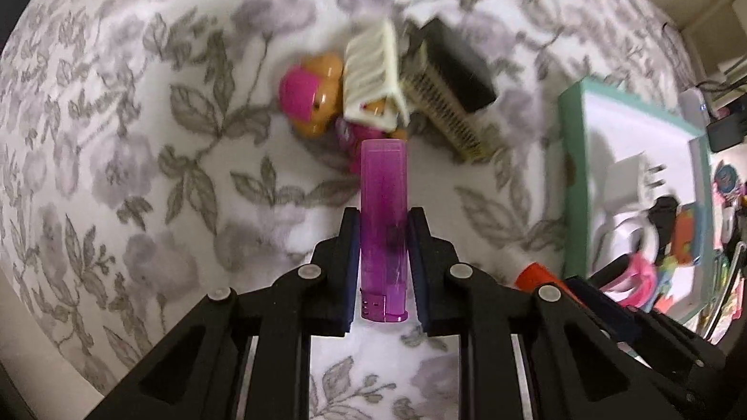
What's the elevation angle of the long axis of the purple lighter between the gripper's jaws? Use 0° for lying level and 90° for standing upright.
6°
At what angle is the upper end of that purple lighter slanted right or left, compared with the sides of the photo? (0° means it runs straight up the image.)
0°
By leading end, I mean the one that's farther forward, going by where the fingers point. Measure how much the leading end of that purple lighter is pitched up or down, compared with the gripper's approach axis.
up by 63°
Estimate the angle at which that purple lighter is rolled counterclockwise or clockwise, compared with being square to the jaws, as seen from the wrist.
0°
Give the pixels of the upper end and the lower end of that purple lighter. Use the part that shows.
(384, 138) and (383, 322)
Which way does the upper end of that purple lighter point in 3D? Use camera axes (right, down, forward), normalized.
(0.01, -1.00, -0.04)
